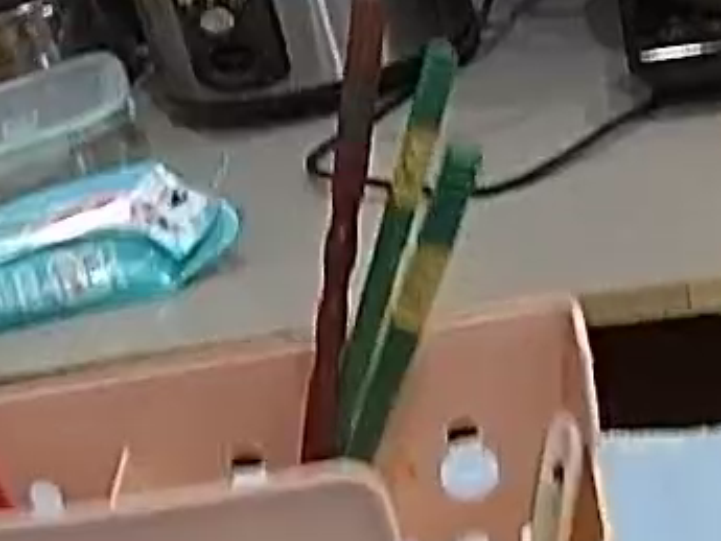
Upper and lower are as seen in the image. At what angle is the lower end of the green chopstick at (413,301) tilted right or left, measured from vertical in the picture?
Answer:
19 deg left.
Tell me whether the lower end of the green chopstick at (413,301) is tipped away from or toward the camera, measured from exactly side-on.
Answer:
Away.
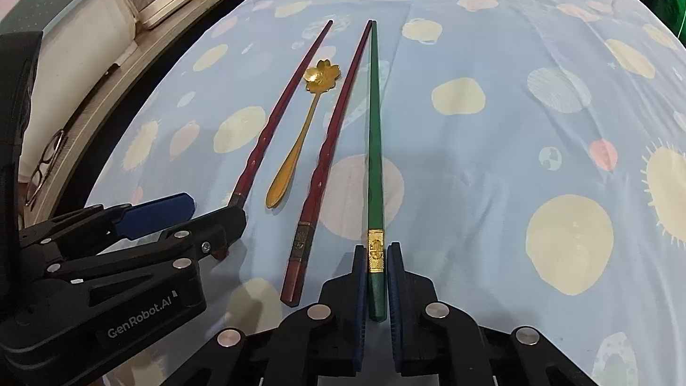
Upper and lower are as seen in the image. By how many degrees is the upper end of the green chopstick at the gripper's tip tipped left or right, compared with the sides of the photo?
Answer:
0 deg.
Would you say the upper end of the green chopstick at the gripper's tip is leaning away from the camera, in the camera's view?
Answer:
Yes.
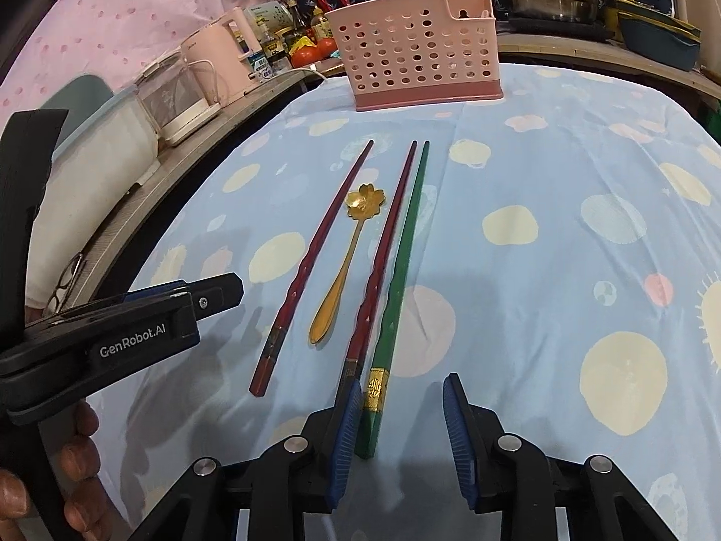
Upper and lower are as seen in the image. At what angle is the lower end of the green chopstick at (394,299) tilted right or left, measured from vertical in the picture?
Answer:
12 deg left.
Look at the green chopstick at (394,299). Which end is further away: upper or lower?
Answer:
Upper.
